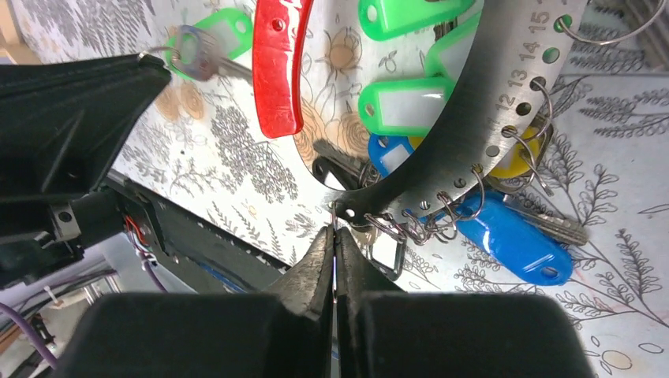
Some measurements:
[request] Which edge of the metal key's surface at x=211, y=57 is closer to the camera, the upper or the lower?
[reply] The upper edge
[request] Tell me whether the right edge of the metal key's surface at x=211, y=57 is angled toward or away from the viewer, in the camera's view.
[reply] Toward the viewer
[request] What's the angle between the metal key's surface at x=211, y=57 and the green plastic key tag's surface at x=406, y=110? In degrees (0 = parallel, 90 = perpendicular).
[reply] 4°
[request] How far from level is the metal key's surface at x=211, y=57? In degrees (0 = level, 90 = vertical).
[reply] 3°
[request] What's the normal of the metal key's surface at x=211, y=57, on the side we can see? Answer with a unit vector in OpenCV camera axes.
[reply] (-0.59, 0.43, -0.68)
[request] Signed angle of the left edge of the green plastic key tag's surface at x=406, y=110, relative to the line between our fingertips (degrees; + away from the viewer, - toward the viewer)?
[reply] 37
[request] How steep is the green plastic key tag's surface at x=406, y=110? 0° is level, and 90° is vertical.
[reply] 3°
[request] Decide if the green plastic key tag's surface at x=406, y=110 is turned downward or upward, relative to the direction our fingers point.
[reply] Upward
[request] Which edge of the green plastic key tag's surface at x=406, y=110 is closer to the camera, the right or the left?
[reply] The right edge
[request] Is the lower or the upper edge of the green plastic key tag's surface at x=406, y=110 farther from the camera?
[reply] The lower edge
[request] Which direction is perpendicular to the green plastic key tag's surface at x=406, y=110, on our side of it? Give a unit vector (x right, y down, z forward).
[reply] (-0.61, 0.36, -0.71)
